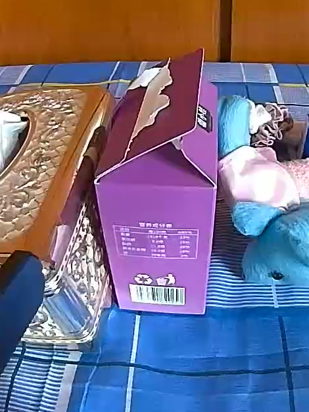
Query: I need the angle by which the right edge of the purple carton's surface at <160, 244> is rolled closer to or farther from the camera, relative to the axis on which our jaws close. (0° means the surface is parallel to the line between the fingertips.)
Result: farther from the camera by 1°
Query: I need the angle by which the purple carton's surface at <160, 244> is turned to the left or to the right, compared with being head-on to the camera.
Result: to the left by 6°
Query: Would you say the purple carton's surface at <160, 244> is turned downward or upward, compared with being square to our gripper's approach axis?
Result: downward
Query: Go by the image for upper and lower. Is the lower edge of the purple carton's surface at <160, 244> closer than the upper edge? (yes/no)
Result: no
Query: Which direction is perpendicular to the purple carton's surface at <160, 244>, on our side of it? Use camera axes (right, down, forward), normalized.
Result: x=-0.09, y=0.68, z=-0.73
